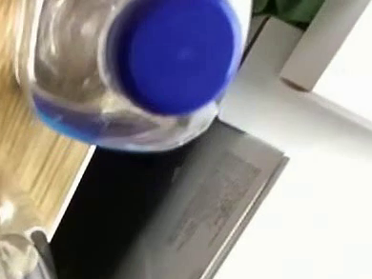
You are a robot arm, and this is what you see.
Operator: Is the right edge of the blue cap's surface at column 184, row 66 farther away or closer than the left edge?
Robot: Farther away
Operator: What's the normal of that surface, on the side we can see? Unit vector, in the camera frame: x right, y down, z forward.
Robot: x=0.25, y=0.15, z=-0.96
